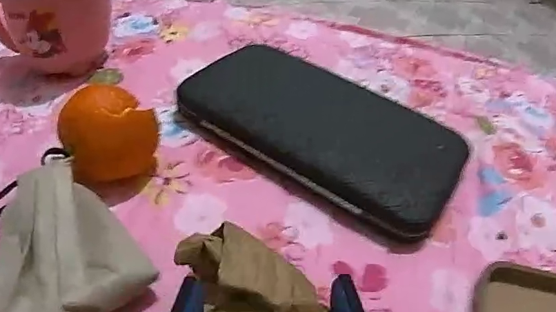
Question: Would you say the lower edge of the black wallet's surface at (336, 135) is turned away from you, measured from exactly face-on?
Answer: no

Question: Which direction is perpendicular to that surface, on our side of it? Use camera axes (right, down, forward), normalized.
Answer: x=0.04, y=-0.71, z=-0.70

